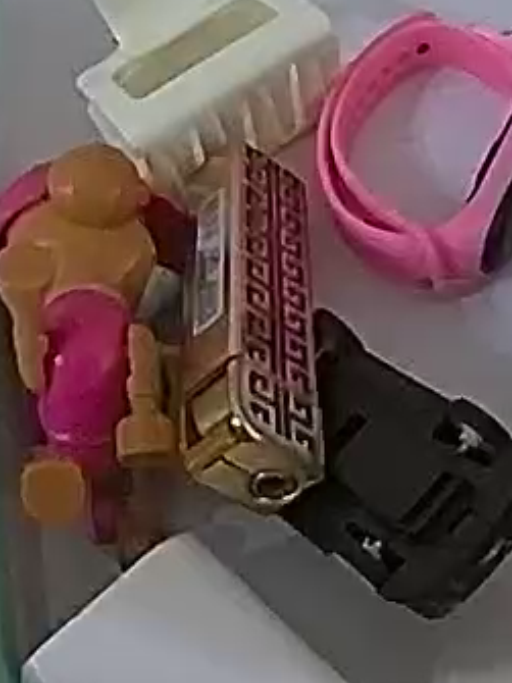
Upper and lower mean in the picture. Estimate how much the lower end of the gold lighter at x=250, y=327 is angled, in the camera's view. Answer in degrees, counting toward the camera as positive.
43
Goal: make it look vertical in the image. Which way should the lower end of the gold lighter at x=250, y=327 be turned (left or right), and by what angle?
0°
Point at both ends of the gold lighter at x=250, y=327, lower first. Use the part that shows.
x=251, y=511 and x=250, y=143
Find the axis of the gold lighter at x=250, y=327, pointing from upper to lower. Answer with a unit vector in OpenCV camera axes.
[0.01, 0.75, -0.66]
